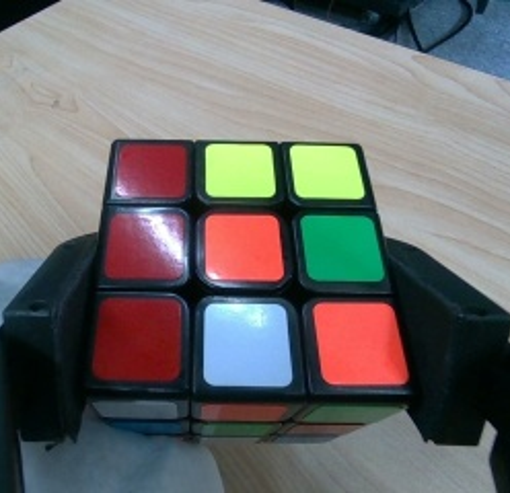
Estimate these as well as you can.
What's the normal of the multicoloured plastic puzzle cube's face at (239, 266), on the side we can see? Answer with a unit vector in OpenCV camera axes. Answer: (0.12, -0.52, -0.85)
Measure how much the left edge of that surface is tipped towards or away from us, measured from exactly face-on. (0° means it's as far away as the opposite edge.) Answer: 6° towards
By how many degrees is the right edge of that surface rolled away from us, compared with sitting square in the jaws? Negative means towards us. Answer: -1
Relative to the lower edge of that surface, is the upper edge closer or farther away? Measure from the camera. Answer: Farther away
